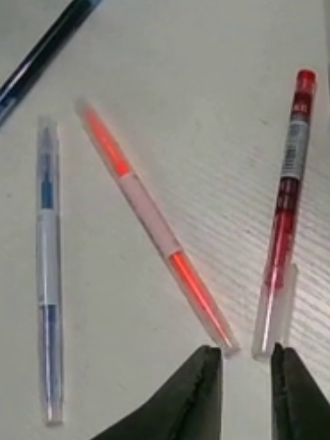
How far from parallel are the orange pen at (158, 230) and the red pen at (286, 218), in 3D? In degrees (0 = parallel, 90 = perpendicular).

39°

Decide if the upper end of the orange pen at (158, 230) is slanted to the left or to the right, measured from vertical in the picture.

to the left

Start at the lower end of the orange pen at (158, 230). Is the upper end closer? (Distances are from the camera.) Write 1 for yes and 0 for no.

0

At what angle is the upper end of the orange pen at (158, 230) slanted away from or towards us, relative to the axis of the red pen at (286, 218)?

away from us by 10°

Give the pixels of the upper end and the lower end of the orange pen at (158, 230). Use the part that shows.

(79, 100) and (232, 353)

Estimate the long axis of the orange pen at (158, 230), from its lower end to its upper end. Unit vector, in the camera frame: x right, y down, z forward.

x=-0.46, y=-0.76, z=0.46

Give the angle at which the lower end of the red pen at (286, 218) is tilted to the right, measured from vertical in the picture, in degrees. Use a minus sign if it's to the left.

-7

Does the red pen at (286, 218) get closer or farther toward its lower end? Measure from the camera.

closer

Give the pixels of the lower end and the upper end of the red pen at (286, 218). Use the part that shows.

(268, 360) and (306, 70)

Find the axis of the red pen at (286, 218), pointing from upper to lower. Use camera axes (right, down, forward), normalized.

x=-0.17, y=0.94, z=-0.30

